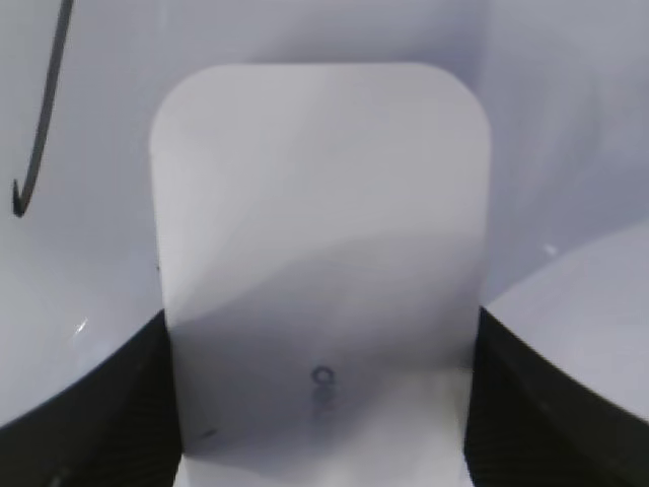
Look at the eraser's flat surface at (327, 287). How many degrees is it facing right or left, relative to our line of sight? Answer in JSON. {"direction": "none", "degrees": 0}
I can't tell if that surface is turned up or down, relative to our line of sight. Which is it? down
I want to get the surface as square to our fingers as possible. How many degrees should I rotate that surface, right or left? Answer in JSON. {"turn": "right", "degrees": 1}
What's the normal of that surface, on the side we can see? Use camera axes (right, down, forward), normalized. x=0.00, y=0.27, z=-0.96
